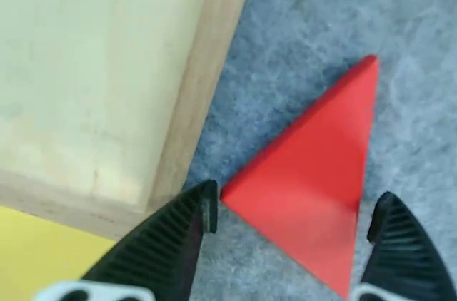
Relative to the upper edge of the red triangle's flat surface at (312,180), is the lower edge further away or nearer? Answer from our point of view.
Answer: further away
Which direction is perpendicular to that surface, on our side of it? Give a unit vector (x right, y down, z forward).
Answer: x=-0.07, y=0.44, z=-0.90
